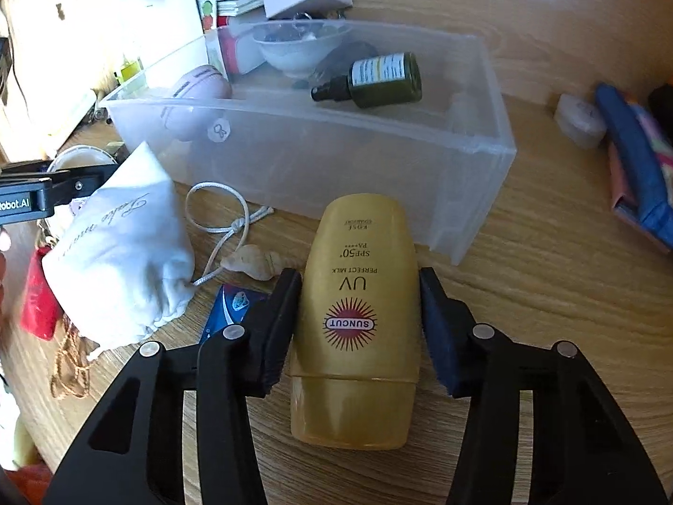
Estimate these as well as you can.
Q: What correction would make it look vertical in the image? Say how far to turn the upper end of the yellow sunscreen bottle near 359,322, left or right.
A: turn it left by 5 degrees
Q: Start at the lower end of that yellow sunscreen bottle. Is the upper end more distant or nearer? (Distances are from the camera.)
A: more distant
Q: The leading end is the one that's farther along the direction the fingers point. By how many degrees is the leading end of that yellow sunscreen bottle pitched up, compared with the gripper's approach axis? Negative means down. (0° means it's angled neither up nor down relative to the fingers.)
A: 39
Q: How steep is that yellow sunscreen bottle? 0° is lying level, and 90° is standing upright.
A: 5 degrees
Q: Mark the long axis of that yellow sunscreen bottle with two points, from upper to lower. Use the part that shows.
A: 368,194 and 348,448
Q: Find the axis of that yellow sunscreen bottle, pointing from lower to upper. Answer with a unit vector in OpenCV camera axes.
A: x=0.11, y=-0.89, z=0.45
